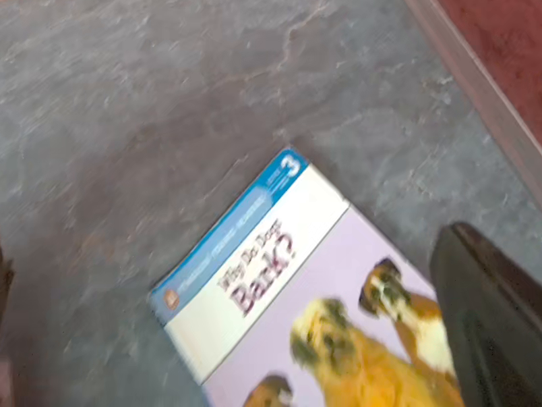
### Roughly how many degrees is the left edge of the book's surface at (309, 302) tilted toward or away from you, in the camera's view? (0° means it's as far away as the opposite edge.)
Away by 1°

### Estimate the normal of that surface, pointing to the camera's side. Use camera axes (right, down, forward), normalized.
x=-0.08, y=-0.23, z=-0.97

